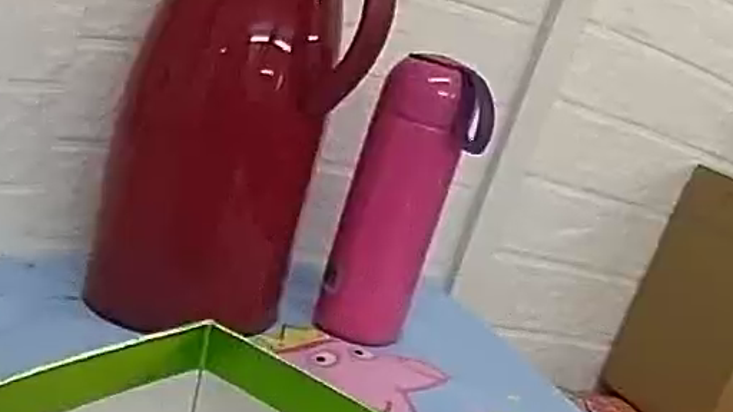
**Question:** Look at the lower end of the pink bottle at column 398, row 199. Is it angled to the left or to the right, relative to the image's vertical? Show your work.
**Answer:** Ends: lower column 349, row 340; upper column 452, row 60
Result: to the left

